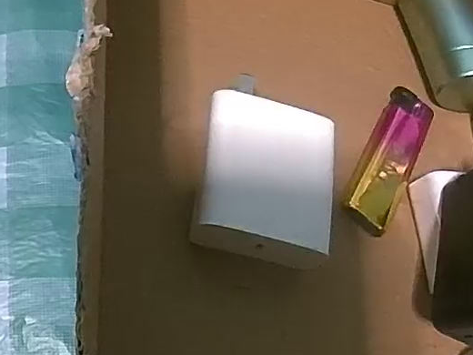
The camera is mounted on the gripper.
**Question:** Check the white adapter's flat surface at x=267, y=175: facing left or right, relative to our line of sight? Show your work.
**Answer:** Normal (right, down, forward): [0.25, -0.38, -0.89]
Result: right

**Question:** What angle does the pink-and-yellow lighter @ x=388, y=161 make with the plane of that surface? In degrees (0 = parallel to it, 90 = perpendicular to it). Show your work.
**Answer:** Ends: lower x=360, y=229; upper x=413, y=92
Axis, upper to lower (right, down, forward): [-0.43, 0.80, -0.43]
Other normal: [0.25, -0.38, -0.89]
Result: 1°

